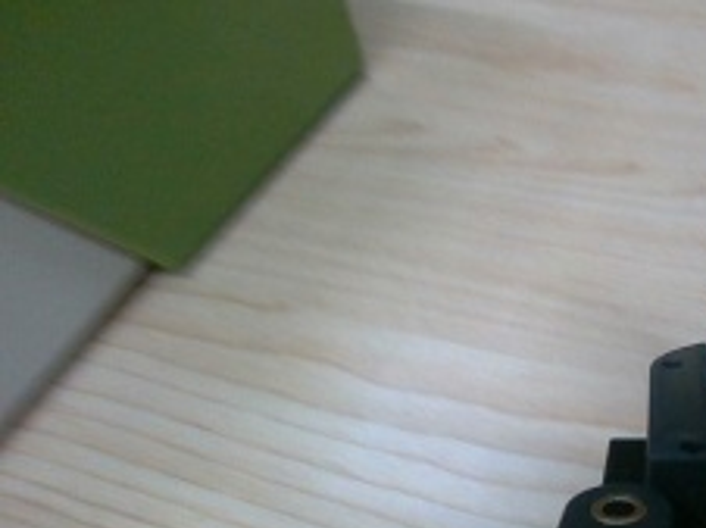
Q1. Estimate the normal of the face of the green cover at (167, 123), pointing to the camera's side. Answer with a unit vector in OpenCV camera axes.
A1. x=0.84, y=0.17, z=-0.51

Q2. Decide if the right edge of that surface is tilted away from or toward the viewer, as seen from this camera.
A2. away

